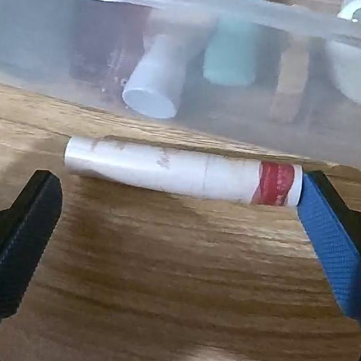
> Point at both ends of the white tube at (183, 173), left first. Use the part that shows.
(65, 150) and (301, 189)
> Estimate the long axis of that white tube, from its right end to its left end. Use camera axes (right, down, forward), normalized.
x=-0.97, y=-0.17, z=0.19
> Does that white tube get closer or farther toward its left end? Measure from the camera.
Farther
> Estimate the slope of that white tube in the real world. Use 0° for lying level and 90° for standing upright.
3°
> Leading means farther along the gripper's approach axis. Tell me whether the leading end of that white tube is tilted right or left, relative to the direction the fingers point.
Left
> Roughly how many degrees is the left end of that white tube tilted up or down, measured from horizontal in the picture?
9° up
